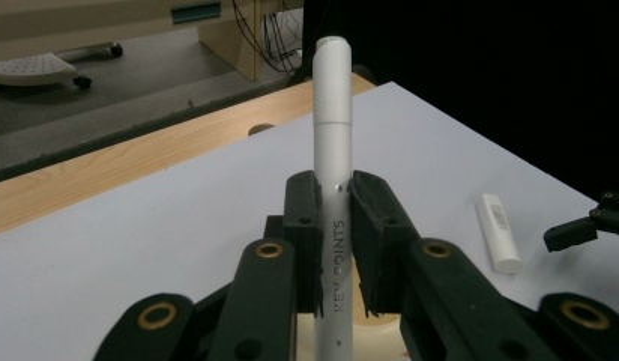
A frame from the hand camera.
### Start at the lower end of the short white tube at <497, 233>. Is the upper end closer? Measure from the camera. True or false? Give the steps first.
Ends: upper <485, 193>; lower <509, 275>
Axis, lower to upper (right, down, forward): [0.18, -0.66, 0.73]
Result: false

